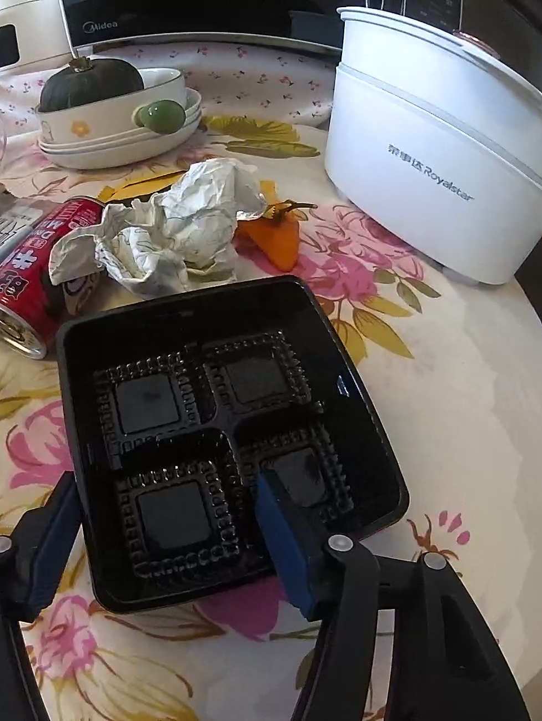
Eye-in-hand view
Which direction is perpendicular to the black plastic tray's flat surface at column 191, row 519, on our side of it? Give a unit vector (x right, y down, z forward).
[0.22, -0.50, -0.84]
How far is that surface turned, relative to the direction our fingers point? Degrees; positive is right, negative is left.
-3
